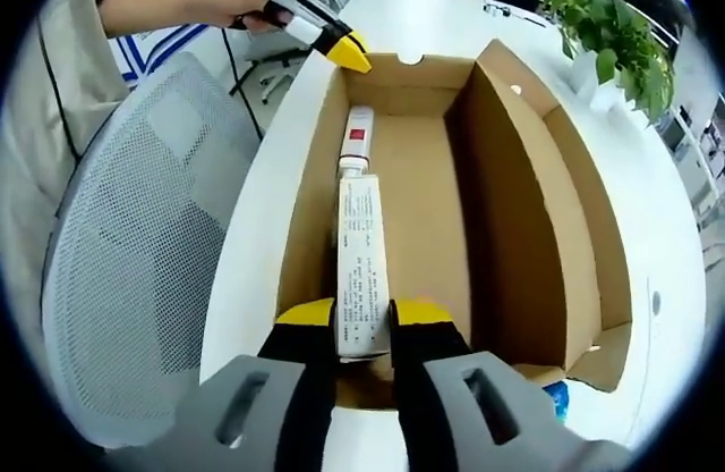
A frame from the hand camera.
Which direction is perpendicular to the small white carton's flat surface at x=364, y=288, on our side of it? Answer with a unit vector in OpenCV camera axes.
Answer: [-0.03, -0.51, -0.86]
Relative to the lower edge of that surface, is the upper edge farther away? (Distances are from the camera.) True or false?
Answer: true
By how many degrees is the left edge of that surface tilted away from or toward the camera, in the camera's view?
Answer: away from the camera by 2°
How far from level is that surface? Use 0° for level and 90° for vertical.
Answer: 8°
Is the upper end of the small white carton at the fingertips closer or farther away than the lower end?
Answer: farther away
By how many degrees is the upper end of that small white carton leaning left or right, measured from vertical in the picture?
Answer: left by 2°
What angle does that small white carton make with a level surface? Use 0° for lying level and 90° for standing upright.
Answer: 7°
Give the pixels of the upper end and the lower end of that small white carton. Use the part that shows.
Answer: x=359, y=175 and x=365, y=361
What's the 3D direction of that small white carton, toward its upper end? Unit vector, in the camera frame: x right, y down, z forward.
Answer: [-0.03, -0.86, 0.50]
